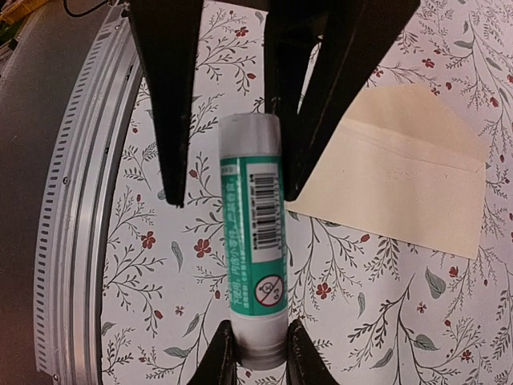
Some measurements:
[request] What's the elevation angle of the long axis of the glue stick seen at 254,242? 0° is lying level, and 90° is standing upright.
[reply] 16 degrees
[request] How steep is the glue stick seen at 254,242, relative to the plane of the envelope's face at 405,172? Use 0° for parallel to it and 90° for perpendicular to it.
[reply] 16 degrees
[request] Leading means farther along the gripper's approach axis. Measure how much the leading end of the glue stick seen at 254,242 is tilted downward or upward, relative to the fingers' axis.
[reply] 67 degrees up
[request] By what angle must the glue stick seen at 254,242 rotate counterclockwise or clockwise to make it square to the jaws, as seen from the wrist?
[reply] Turn it 2 degrees CW
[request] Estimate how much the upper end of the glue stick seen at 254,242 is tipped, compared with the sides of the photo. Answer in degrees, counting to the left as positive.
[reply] 3
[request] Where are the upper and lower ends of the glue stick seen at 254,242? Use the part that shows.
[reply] 247,114 and 262,370
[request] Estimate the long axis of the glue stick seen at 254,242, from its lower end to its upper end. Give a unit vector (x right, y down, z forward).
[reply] [-0.05, -1.00, -0.04]
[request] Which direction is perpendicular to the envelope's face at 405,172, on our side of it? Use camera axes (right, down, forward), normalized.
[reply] [-0.15, -0.24, -0.96]
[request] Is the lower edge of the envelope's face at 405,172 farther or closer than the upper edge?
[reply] Closer
